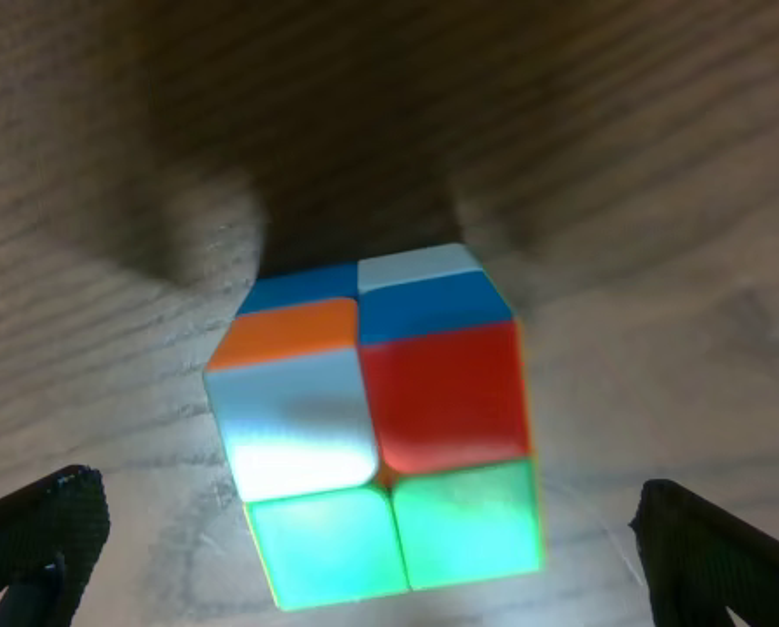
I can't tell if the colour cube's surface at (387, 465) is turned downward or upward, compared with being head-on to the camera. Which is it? Down.
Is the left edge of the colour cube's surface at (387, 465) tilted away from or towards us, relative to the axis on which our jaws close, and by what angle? Towards by 1°.
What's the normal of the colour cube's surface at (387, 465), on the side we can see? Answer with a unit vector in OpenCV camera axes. [0.05, 0.31, -0.95]
